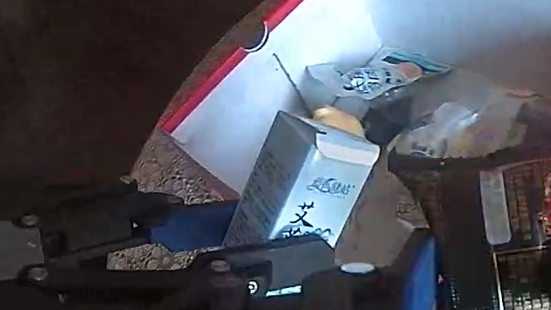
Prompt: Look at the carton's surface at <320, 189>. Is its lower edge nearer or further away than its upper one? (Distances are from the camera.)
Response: further away

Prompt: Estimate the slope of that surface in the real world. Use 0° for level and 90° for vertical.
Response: 85°

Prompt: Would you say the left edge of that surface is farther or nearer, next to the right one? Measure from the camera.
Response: nearer

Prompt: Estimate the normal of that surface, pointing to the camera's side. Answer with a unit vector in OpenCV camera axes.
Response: [0.33, 0.49, -0.81]

